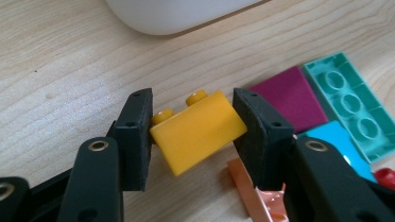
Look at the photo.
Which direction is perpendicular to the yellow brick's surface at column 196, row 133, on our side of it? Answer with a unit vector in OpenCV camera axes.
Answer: (0.11, -0.29, -0.95)
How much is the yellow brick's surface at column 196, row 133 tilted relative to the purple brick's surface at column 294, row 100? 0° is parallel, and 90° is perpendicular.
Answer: 35°
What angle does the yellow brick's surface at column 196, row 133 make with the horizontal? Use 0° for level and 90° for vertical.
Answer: 7°
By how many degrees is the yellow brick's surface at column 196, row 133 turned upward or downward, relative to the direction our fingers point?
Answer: 38° up
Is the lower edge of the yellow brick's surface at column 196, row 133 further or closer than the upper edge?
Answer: closer
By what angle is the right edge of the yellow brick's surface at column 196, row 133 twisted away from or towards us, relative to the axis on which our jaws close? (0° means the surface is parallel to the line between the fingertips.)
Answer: 0°
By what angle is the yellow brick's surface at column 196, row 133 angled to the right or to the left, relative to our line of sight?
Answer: 6° right
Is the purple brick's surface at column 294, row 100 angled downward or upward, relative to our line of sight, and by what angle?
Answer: 8° up
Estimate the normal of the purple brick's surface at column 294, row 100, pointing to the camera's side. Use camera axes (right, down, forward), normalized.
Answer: (-0.46, -0.09, -0.88)
